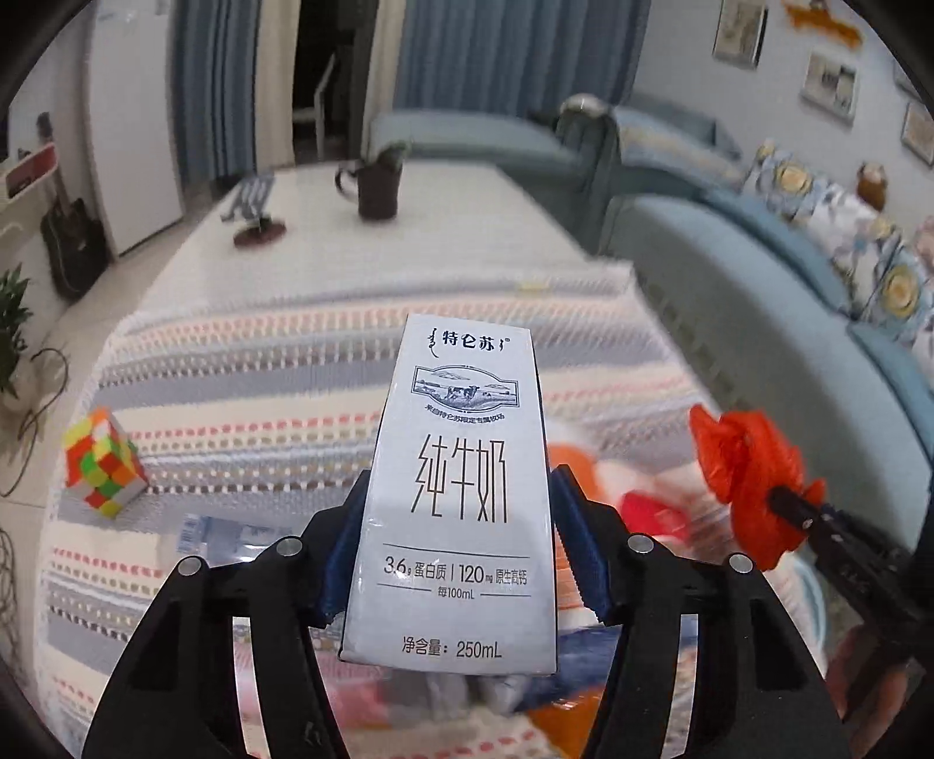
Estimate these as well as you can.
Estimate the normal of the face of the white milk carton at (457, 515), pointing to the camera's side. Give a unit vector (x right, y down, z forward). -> x=0.14, y=-0.67, z=-0.73
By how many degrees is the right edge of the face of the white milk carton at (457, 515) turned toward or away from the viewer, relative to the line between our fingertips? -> Away by 7°
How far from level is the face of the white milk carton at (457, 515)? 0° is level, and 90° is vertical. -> 1°
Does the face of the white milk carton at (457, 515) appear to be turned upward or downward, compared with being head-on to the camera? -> Up
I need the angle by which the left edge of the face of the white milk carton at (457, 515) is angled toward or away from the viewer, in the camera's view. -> Toward by 7°
